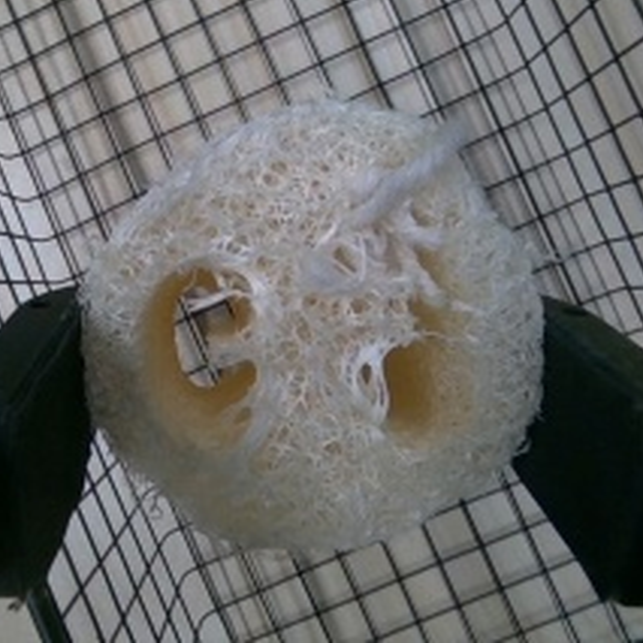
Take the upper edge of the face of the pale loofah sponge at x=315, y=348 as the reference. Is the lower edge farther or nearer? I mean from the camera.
Farther.
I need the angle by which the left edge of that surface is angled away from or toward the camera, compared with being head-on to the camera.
Toward the camera by 5 degrees.
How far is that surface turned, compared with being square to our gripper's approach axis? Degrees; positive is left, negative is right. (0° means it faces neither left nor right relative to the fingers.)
3
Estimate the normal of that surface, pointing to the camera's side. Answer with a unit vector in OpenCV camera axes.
x=0.09, y=0.21, z=-0.97
